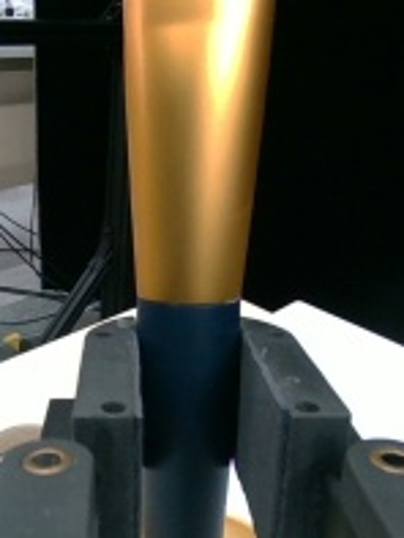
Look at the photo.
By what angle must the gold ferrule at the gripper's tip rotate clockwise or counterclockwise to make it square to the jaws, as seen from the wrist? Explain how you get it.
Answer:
Ends: lower (186, 303); upper (201, 0)
Axis, upper to lower (right, down, forward): x=-0.05, y=0.97, z=0.25
Fingers: x=-0.11, y=-0.21, z=0.97
Result: turn it 1° CCW
